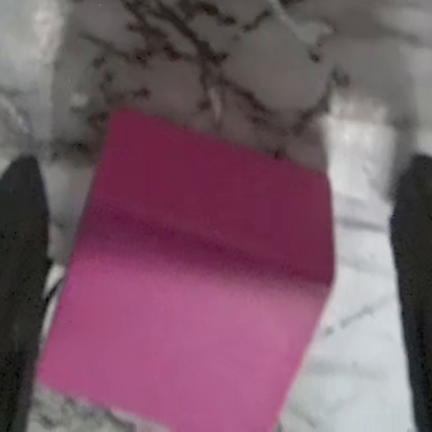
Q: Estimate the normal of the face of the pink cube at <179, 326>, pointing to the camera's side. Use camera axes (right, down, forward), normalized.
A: x=-0.08, y=0.68, z=-0.73
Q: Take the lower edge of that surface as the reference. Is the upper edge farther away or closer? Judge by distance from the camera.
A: Closer.
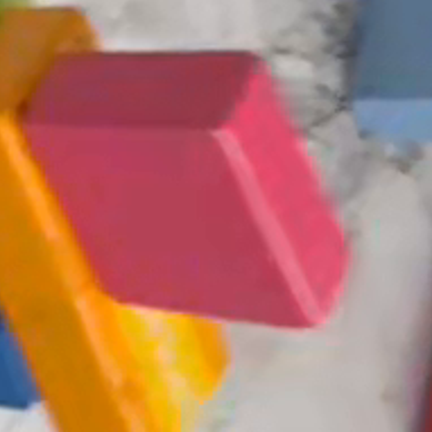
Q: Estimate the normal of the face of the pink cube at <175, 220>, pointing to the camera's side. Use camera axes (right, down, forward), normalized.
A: x=-0.37, y=0.63, z=-0.68
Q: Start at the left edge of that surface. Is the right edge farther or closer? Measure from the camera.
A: Closer.
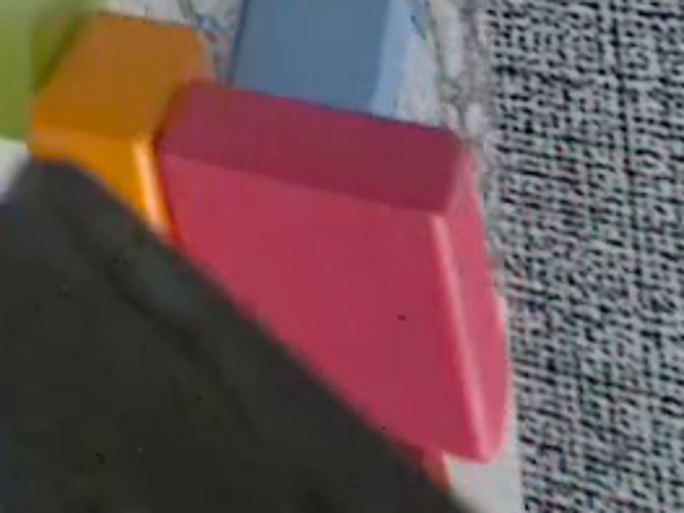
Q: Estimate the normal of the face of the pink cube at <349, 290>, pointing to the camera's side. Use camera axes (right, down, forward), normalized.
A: x=-0.24, y=0.58, z=-0.78
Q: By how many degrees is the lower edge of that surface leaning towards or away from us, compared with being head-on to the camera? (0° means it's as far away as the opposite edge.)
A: 37 degrees away from us.
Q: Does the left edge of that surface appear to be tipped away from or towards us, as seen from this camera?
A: Away from us.
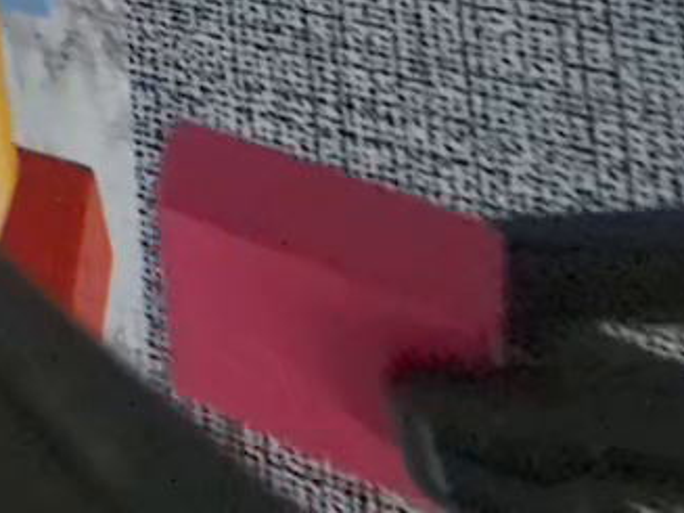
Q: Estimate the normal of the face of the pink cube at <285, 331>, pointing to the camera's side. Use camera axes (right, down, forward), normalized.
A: x=-0.21, y=0.67, z=-0.72
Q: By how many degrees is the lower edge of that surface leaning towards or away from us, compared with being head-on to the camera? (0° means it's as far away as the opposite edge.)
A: 45 degrees away from us.
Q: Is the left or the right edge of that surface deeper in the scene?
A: The left edge.
